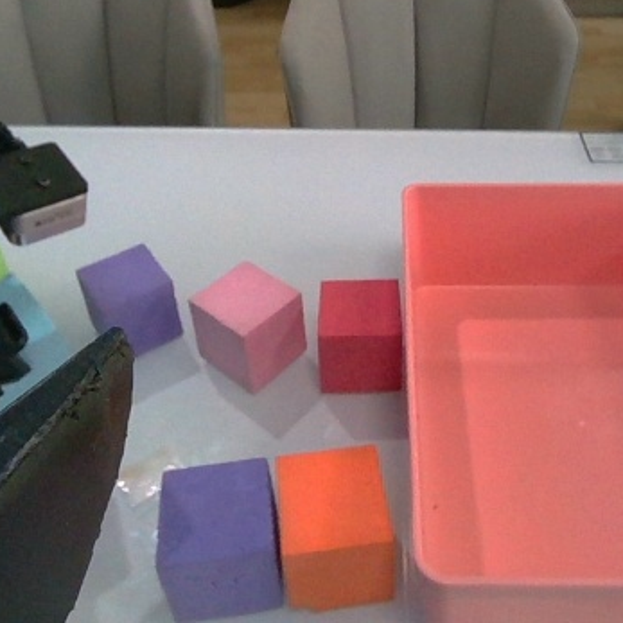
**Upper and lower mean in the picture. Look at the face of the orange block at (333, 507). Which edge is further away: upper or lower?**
upper

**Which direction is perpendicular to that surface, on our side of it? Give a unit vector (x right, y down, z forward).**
x=-0.06, y=-0.70, z=-0.71

